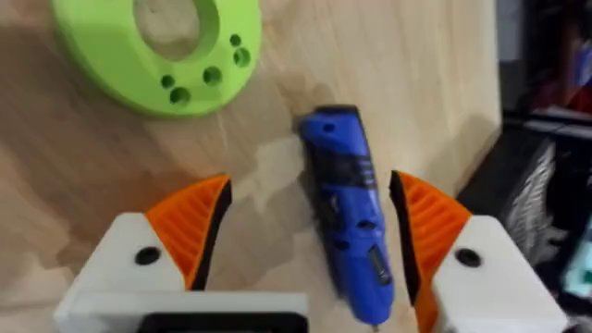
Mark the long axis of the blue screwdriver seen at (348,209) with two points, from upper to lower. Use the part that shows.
(327,105) and (371,326)
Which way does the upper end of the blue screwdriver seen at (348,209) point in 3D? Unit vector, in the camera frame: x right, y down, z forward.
x=-0.23, y=-0.89, z=-0.39
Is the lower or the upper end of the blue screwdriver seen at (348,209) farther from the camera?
The lower end
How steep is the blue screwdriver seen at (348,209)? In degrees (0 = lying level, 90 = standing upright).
4°
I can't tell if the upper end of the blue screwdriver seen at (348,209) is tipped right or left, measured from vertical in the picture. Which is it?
Left
